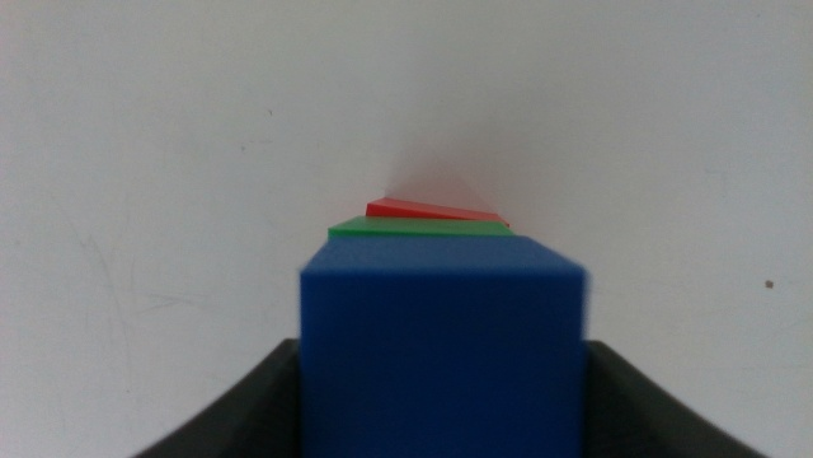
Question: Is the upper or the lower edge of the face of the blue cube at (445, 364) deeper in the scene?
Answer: The lower edge.

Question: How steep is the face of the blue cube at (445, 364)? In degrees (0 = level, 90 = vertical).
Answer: 6°.

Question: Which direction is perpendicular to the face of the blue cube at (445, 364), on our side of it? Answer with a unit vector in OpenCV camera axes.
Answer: [0.07, 0.10, -0.99]

